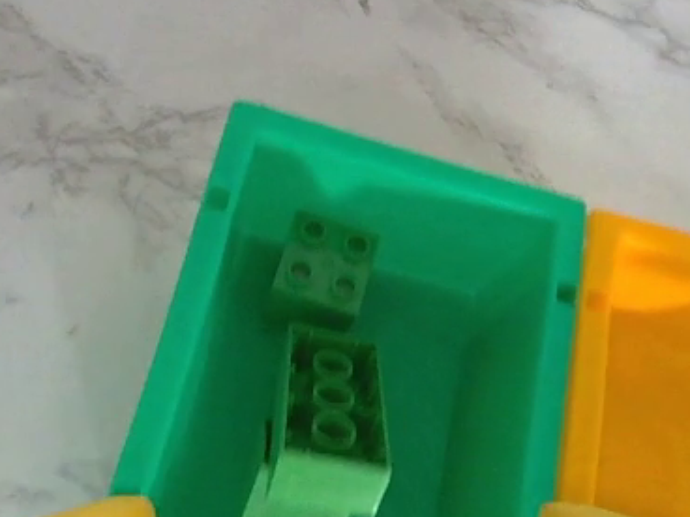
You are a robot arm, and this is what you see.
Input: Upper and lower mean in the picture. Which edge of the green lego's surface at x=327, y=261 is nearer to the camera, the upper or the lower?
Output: Lower.
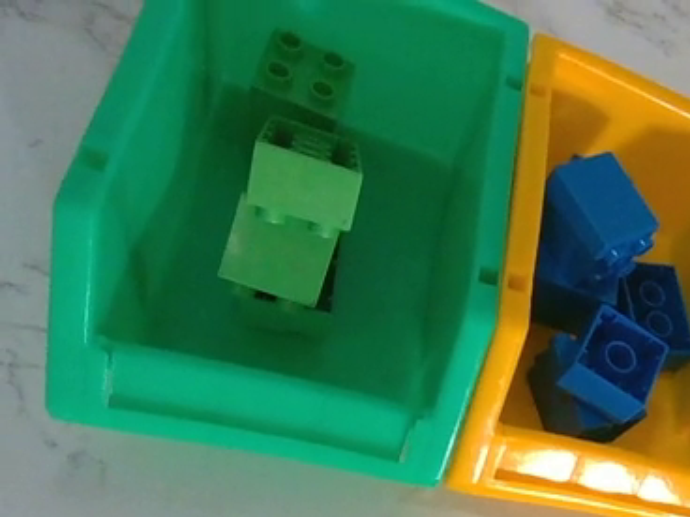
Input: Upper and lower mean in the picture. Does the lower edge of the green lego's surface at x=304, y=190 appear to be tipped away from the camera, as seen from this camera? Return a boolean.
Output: True
